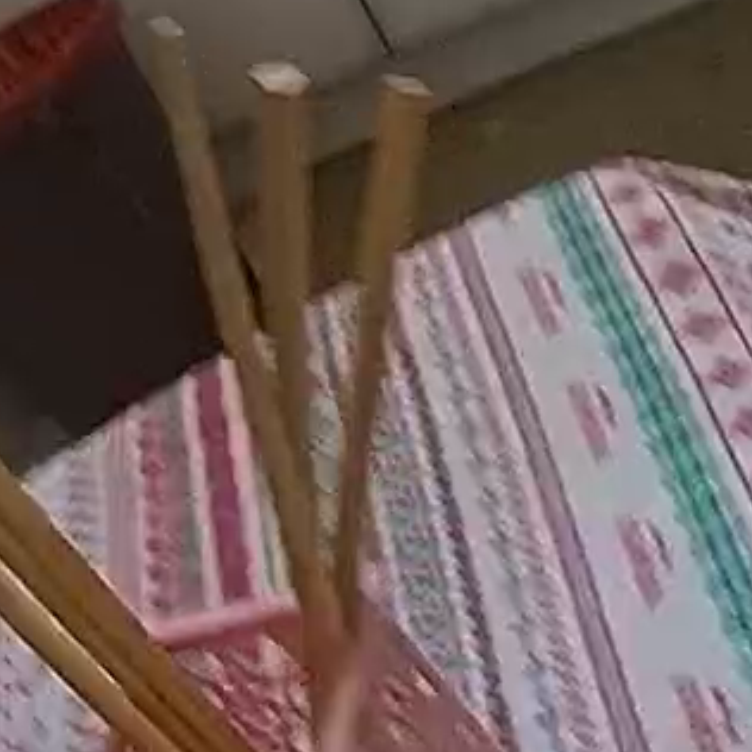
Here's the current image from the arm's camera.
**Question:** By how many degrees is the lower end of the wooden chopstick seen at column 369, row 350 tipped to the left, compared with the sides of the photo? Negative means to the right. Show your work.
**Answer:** Ends: lower column 339, row 624; upper column 409, row 77
Result: 7

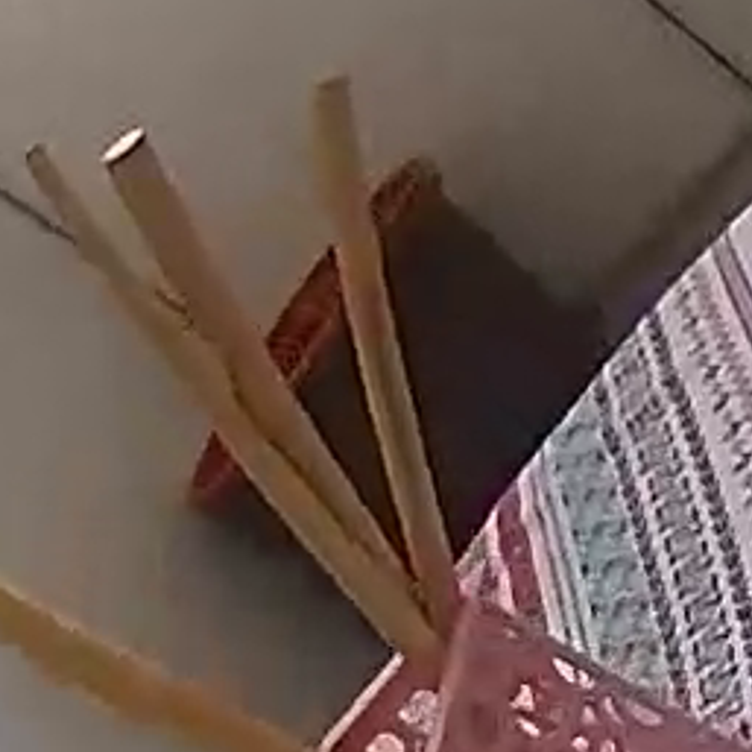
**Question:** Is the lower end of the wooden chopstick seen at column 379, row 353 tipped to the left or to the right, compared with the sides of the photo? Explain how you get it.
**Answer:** Ends: lower column 444, row 626; upper column 333, row 77
Result: right

